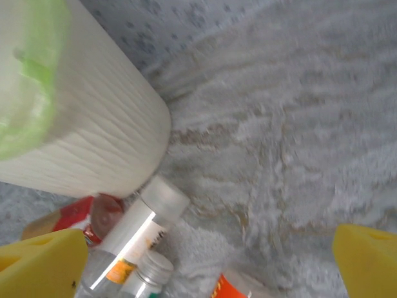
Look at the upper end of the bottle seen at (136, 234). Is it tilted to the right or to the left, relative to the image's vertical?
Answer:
Right
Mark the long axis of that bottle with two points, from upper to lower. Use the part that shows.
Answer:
(174, 185) and (89, 293)
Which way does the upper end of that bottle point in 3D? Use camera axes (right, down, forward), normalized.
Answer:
(0.62, -0.78, 0.08)
